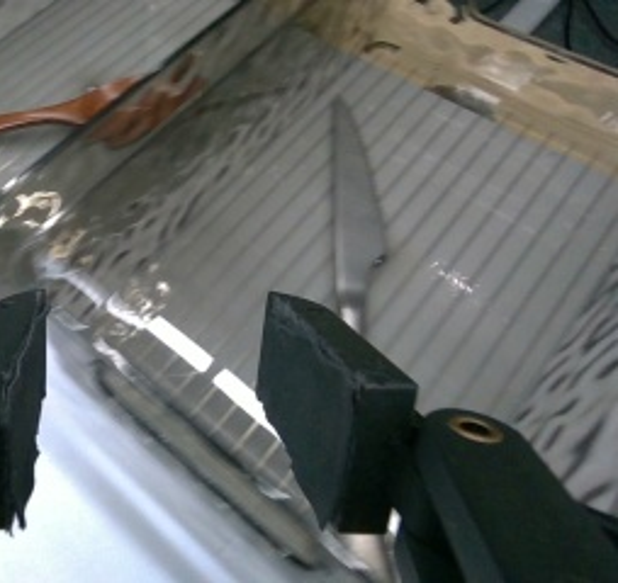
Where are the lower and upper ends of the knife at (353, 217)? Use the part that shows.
(358, 334) and (348, 96)
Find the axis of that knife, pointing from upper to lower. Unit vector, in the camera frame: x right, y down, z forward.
x=-0.01, y=0.87, z=-0.50
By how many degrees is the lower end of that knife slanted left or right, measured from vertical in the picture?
2° right
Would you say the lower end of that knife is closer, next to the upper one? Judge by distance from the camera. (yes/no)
yes
